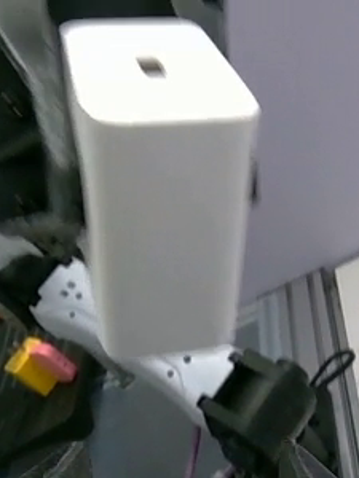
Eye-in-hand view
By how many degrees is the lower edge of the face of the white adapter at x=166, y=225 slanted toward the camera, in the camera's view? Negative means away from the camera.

-33

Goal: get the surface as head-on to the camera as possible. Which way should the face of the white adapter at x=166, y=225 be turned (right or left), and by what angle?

Turn it left by 8°.

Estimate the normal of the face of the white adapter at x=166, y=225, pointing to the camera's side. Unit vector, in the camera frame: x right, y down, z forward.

[0.14, 0.55, -0.82]

